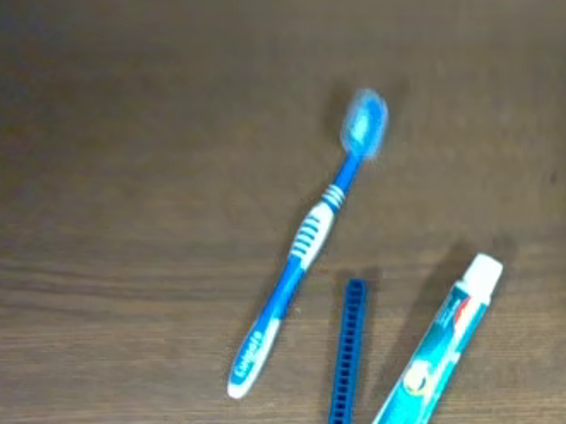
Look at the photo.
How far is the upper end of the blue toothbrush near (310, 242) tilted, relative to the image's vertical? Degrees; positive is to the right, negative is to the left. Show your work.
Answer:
Ends: upper (385, 98); lower (231, 396)
Result: 27
